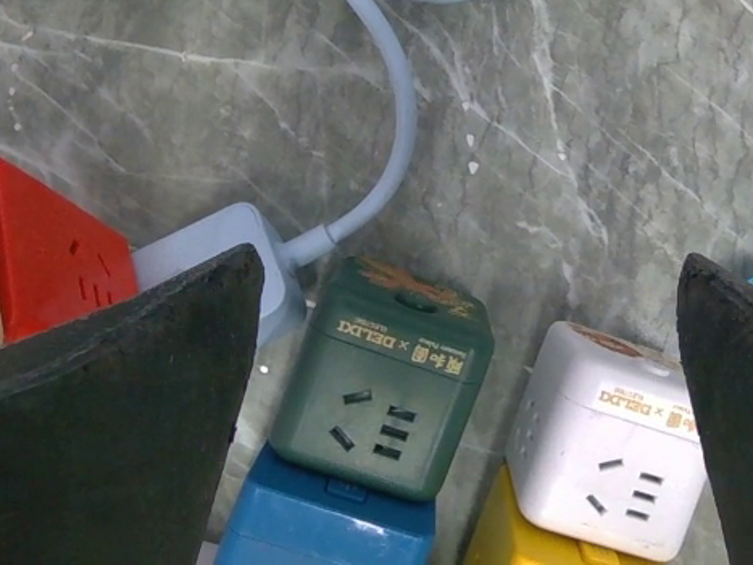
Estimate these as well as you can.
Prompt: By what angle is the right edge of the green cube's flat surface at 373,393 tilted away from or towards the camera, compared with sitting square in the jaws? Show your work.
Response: Normal (right, down, forward): x=-0.06, y=0.22, z=-0.97
Line between the fingertips: x=0.98, y=0.02, z=-0.17
Result: Away by 6 degrees

